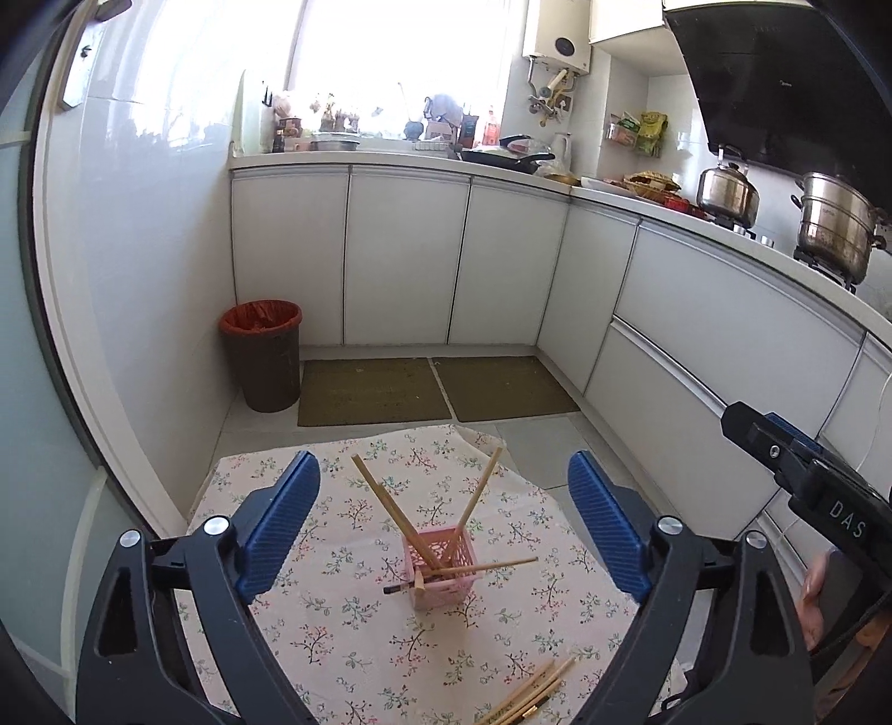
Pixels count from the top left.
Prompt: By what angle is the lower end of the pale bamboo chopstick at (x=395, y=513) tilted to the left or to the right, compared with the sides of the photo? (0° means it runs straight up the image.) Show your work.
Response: Ends: lower (x=439, y=569); upper (x=354, y=455)
Result: to the right by 37 degrees

